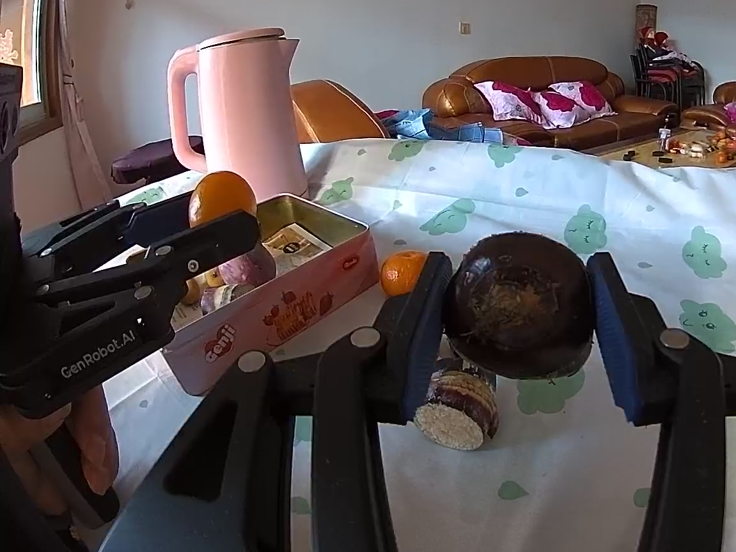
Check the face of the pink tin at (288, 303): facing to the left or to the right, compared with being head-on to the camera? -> right
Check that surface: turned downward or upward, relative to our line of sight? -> down
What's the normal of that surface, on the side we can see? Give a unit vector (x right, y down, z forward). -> [0.66, 0.26, -0.70]
